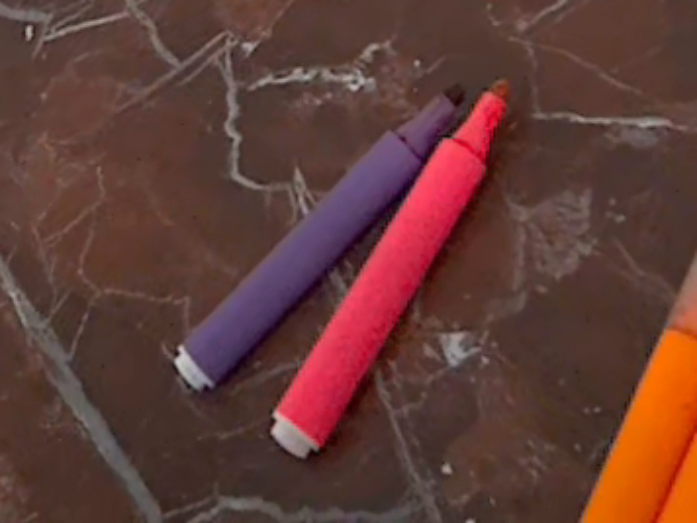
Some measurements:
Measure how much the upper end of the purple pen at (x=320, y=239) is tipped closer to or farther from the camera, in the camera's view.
Closer by 1°.
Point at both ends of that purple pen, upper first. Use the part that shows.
(x=457, y=98) and (x=184, y=380)
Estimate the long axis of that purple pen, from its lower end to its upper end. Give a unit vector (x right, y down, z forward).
[0.72, -0.69, -0.02]
